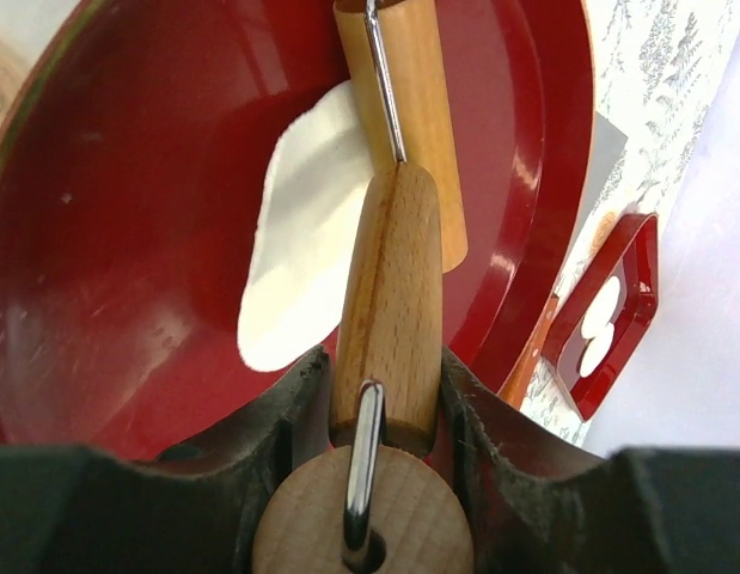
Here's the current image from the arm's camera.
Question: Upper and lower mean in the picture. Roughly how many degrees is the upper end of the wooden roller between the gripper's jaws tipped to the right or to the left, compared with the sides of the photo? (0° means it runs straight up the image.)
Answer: To the right by 1 degree.

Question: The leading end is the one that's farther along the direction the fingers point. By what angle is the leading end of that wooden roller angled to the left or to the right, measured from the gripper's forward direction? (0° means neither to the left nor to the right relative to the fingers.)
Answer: To the right by 2 degrees.

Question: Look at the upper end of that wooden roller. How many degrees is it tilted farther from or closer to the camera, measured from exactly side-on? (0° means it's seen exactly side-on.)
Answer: Farther from the camera by 44 degrees.

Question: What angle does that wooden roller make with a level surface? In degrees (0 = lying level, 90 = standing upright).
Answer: 42 degrees.

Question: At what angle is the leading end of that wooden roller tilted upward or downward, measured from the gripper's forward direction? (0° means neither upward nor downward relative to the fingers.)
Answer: Downward by 2 degrees.

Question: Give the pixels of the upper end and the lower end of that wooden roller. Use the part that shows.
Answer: (399, 164) and (391, 455)

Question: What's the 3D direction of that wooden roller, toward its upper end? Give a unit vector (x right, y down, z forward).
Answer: x=0.05, y=-0.74, z=0.67

